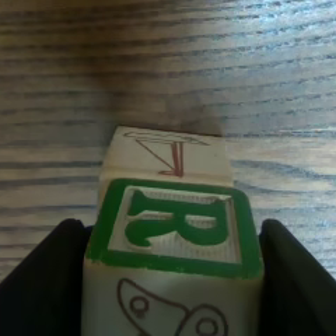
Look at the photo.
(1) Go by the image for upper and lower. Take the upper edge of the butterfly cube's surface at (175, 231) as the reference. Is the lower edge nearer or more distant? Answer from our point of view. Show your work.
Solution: Normal (right, down, forward): x=0.10, y=-0.86, z=-0.50
Result: nearer
